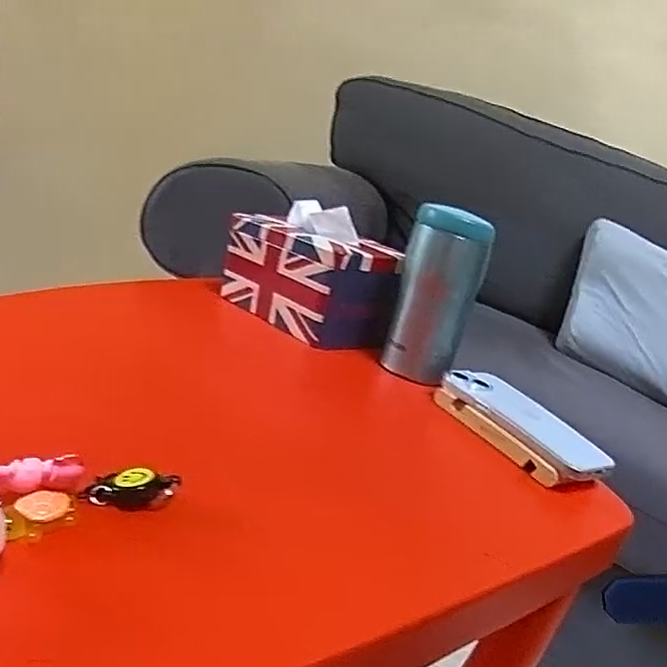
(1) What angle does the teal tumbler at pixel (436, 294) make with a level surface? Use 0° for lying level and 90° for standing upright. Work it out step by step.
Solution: Ends: upper (456, 208); lower (414, 380)
Axis, lower to upper (right, down, forward): (0.18, -0.95, -0.27)
Up: (0.23, -0.93, -0.29)
Result: 87°
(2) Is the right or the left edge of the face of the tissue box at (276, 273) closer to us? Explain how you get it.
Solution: Normal (right, down, forward): (-0.74, 0.04, -0.67)
Result: Right
